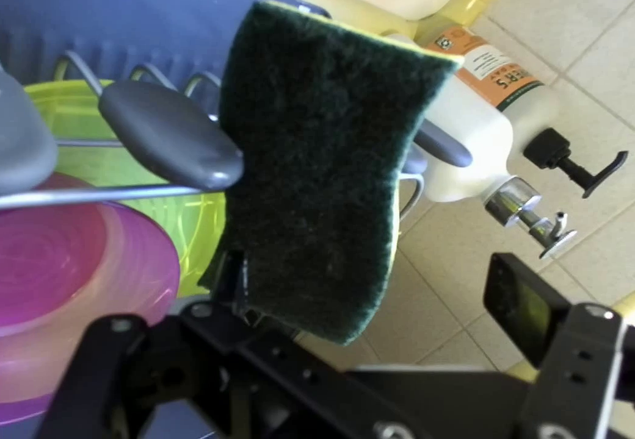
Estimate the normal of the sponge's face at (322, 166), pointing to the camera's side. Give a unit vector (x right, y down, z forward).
x=-0.26, y=0.44, z=-0.86
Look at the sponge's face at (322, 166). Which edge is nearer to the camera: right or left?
The right edge.
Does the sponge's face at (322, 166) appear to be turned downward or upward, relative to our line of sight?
Downward.
